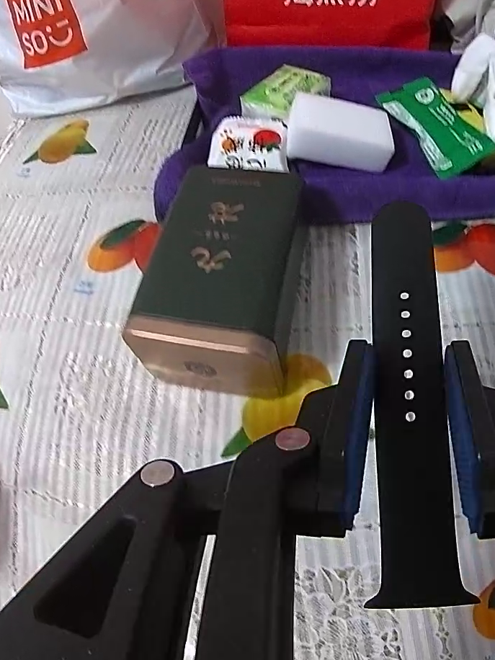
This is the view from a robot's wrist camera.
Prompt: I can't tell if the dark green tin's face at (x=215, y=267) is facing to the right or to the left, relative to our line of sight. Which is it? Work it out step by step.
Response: Normal (right, down, forward): [-0.16, -0.46, -0.88]
Result: left

